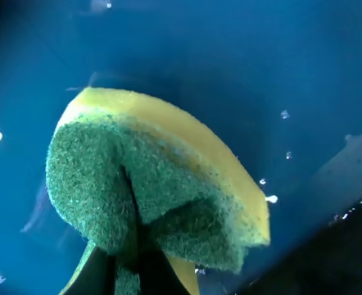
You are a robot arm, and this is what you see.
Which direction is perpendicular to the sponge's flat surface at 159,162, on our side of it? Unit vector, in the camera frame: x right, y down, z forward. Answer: x=0.07, y=0.31, z=-0.95
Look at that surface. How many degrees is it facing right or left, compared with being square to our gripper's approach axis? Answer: 6° left
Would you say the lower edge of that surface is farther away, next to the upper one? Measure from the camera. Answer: Yes
